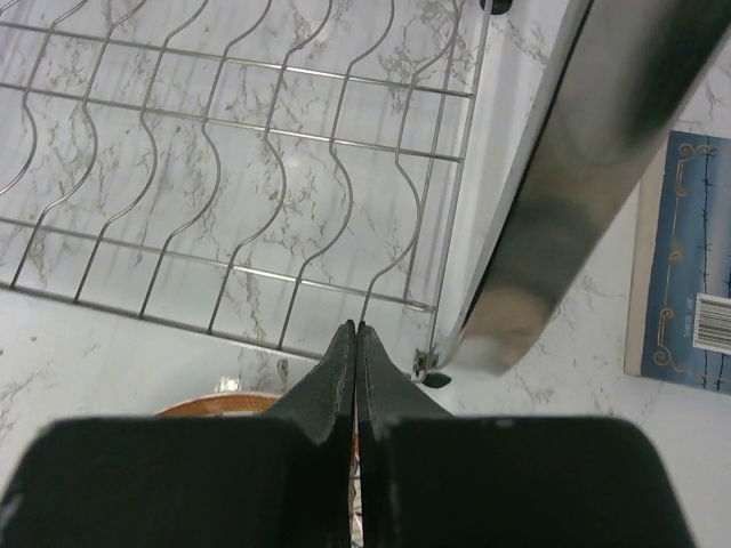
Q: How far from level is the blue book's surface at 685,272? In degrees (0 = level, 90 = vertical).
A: 3°
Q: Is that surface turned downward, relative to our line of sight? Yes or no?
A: no
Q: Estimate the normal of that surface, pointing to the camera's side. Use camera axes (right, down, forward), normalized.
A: [-0.06, -0.15, -0.99]
